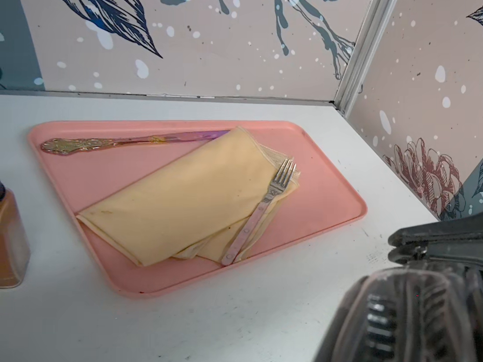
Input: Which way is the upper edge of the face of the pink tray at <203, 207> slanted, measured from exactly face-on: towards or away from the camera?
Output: Away
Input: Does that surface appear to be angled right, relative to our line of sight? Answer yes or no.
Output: Yes
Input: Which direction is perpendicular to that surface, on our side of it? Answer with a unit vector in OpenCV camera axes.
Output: [0.21, -0.75, -0.63]
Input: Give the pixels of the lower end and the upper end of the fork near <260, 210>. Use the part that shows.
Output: <223, 265> and <294, 159>
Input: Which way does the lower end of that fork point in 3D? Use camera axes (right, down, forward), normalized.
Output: [-0.43, 0.55, -0.72]
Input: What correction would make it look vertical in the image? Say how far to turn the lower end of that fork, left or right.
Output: Turn it right by 34°
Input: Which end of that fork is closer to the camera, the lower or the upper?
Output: Lower
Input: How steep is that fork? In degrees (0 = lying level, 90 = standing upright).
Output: 0°
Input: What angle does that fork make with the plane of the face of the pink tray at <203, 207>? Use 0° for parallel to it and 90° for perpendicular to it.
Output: 3°
